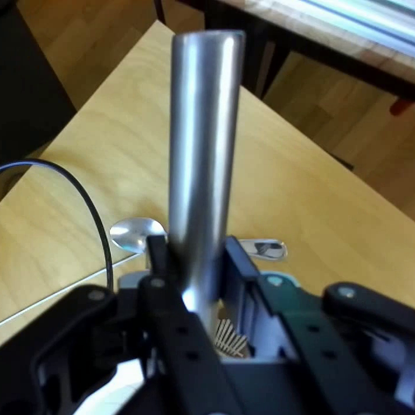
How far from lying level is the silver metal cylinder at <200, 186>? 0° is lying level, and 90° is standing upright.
27°
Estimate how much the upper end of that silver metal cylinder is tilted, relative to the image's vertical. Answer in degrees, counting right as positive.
2
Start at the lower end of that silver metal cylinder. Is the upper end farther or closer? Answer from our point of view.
closer
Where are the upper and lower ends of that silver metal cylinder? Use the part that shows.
<207, 31> and <194, 333>
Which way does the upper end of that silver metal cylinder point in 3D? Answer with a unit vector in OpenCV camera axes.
x=0.04, y=-0.93, z=-0.38
